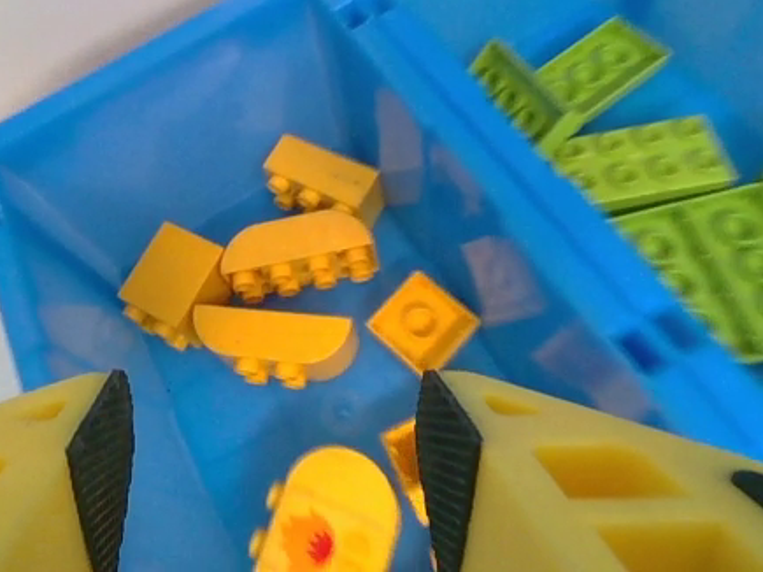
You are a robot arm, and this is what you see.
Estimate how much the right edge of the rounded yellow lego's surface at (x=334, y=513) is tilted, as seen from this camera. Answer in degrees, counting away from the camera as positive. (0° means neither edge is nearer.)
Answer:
-9
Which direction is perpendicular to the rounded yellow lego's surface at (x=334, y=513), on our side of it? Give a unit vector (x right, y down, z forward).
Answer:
[-0.09, -0.32, -0.94]
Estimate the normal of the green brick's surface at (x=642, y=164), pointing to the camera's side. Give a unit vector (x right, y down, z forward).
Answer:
[-0.05, -0.31, -0.95]
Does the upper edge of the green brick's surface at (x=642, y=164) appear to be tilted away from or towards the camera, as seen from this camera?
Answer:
away
